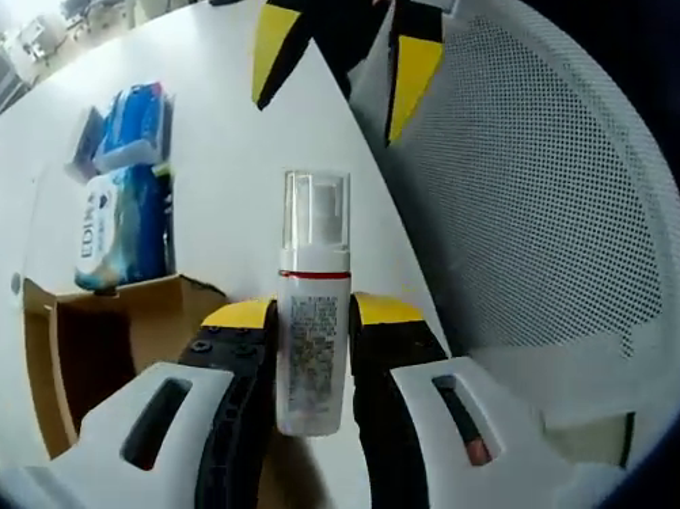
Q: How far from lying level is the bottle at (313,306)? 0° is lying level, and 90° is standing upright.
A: 15°
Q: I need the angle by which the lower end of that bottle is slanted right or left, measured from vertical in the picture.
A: Left by 3°
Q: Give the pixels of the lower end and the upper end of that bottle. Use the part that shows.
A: (306,436) and (318,172)
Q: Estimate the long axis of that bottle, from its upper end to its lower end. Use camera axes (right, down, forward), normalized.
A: (-0.02, 1.00, -0.01)
